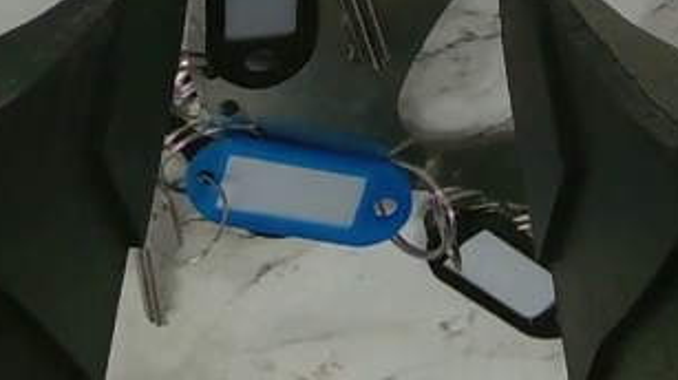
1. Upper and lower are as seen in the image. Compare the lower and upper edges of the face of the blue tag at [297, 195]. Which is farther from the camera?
the lower edge
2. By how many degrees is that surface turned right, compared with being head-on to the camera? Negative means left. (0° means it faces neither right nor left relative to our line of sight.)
0
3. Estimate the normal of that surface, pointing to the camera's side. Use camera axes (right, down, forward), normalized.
[0.04, 0.61, -0.79]
